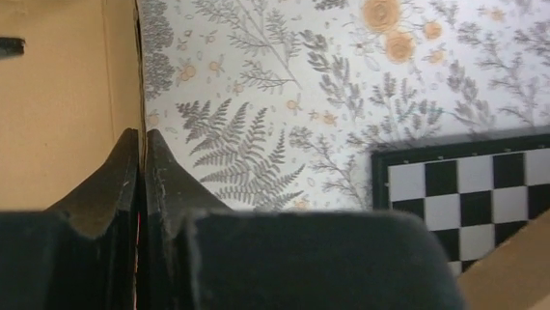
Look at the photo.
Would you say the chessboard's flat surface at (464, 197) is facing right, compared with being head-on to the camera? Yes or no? yes
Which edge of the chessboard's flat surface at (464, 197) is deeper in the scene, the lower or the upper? lower
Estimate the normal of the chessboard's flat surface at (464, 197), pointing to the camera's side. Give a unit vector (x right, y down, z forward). [0.34, 0.24, -0.91]
